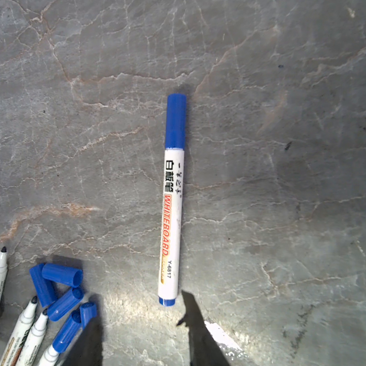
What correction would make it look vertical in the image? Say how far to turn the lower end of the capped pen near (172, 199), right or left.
turn it right by 3 deg
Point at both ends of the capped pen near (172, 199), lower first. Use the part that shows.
(167, 306) and (177, 93)
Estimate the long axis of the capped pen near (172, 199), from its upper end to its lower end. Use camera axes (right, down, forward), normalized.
(-0.05, 1.00, 0.02)
